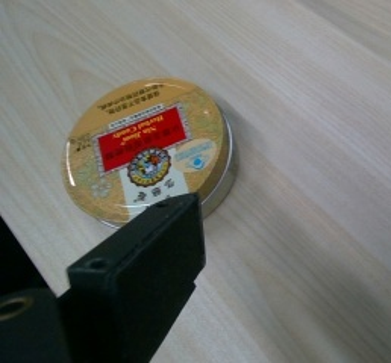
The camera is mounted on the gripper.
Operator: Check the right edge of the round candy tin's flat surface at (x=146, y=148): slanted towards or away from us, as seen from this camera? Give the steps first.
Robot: Normal (right, down, forward): (-0.38, -0.36, -0.85)
Result: Towards us
